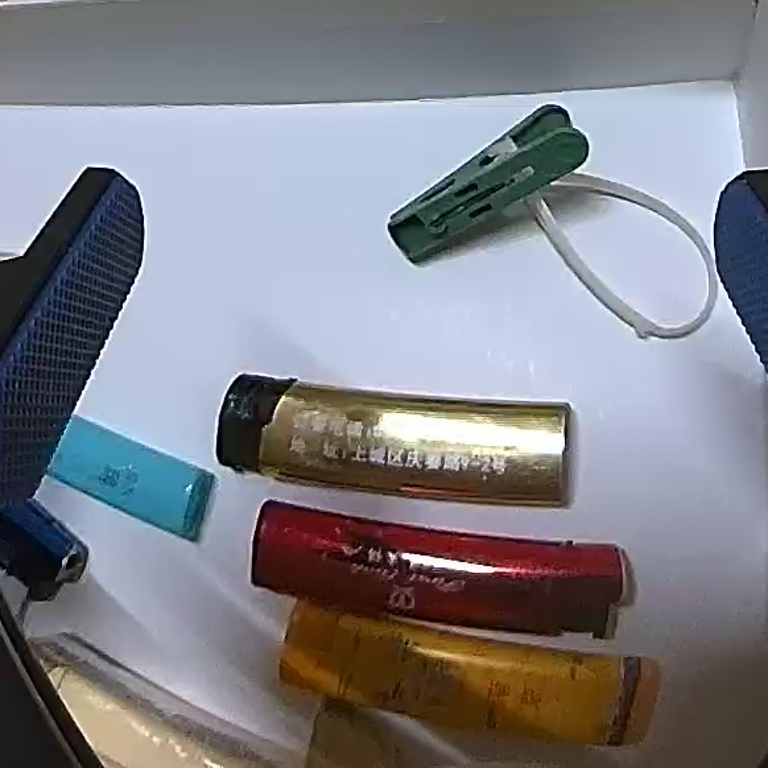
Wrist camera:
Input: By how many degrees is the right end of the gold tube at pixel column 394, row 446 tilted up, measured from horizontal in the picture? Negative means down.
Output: -7
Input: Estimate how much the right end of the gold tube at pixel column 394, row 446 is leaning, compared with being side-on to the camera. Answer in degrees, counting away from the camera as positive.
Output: -13
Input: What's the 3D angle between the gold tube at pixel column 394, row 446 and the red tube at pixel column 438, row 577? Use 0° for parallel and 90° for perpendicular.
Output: 2°
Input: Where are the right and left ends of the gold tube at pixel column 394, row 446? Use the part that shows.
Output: column 570, row 460 and column 219, row 417
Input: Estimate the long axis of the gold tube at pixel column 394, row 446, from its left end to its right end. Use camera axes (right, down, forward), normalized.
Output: [0.96, 0.11, -0.24]
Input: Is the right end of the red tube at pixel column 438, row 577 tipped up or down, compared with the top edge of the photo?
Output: Down
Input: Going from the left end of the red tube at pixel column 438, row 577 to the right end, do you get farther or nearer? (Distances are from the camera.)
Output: Nearer
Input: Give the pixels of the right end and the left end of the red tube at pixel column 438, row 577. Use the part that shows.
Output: column 625, row 594 and column 253, row 539
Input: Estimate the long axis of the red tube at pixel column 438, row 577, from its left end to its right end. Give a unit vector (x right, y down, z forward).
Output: [0.96, 0.14, -0.25]
